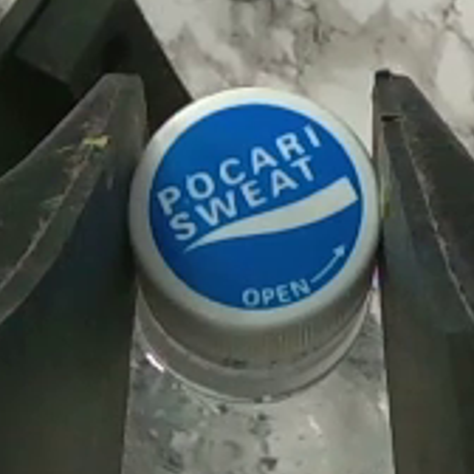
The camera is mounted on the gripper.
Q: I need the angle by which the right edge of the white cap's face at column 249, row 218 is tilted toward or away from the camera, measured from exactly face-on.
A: 2° toward.
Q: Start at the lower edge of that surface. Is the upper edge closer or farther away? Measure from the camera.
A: Farther away.
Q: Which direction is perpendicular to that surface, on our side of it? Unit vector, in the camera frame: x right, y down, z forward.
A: [-0.04, -0.25, -0.97]
